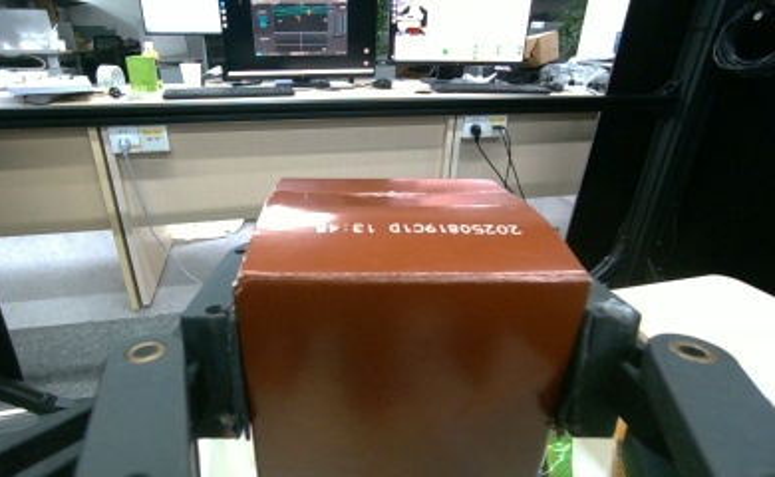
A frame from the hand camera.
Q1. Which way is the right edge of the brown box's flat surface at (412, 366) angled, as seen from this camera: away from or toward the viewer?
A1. away

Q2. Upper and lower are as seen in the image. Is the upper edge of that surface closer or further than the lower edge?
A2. closer

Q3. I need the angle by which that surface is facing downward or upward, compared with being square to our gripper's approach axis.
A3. 6° down

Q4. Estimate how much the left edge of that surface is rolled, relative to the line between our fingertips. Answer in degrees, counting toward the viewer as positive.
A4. 3

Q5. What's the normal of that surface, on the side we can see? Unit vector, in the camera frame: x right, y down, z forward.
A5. (0.12, 0.40, -0.91)

